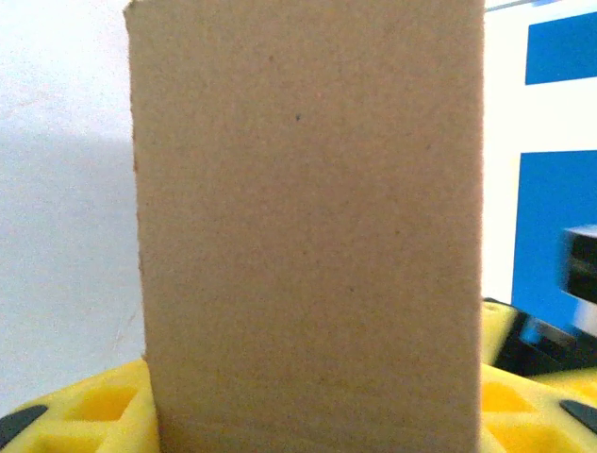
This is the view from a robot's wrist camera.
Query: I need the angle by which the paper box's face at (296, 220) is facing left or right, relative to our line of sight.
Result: left by 14°
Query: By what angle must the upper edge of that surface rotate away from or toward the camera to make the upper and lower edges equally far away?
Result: turn it away from the camera by 8°
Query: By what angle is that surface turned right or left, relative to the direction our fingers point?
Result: left by 14°
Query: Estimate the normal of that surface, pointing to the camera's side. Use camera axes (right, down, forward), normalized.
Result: (-0.24, 0.15, -0.96)
